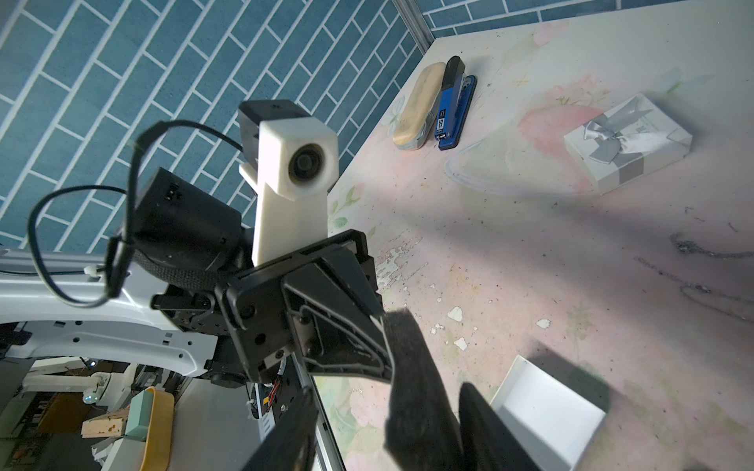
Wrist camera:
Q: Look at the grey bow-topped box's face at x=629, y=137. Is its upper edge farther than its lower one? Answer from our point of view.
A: Yep.
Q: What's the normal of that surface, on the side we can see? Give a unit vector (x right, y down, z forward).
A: (-0.58, -0.42, -0.70)
